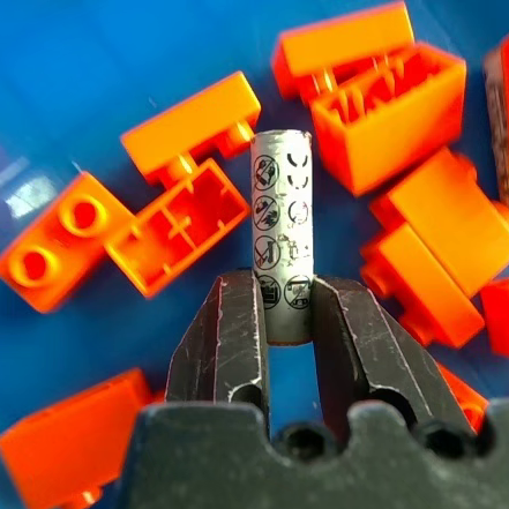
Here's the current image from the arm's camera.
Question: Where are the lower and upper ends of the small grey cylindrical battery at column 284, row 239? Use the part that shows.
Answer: column 286, row 344 and column 283, row 130

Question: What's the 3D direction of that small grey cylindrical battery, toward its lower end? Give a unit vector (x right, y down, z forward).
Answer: (0.01, 1.00, -0.02)

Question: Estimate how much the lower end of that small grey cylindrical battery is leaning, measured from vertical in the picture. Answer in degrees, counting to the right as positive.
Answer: 1

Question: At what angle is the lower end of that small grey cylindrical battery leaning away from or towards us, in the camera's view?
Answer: towards by 3°

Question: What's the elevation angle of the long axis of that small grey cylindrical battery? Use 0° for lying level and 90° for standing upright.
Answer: 4°

